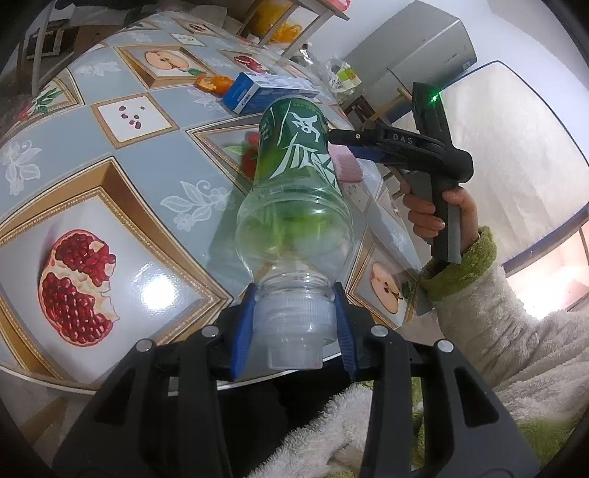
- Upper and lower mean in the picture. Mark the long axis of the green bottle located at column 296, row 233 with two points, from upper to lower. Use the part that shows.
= column 292, row 96 and column 299, row 369
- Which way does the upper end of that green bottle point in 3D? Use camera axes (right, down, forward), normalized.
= [-0.02, -0.91, 0.42]
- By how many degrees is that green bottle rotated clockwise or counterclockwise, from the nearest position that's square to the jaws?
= Counterclockwise by 2 deg.
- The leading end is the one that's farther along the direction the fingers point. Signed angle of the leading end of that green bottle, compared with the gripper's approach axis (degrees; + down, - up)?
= -48
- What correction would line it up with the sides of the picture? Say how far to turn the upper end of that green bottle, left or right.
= Turn it right by 1 deg.
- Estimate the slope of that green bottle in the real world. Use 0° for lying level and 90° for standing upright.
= 6 deg.
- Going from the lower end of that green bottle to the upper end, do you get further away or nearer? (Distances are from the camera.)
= Further away.
